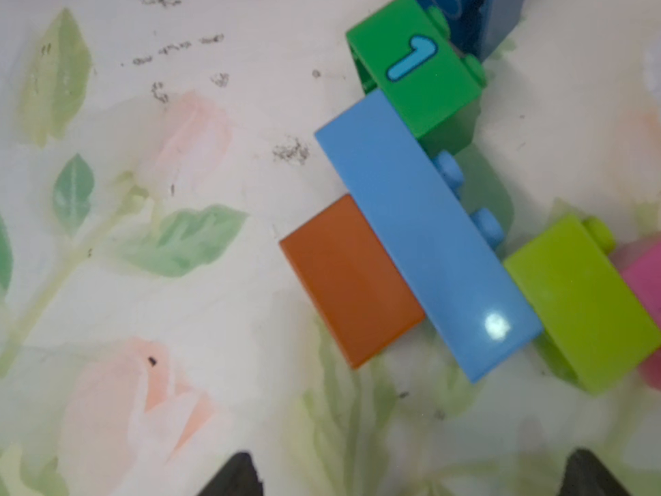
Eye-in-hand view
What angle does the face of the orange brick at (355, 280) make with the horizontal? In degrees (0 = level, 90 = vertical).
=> 3 degrees.
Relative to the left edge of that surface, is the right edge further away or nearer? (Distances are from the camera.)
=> Nearer.
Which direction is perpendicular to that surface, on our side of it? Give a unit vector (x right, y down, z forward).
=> x=-0.21, y=-0.08, z=-0.97
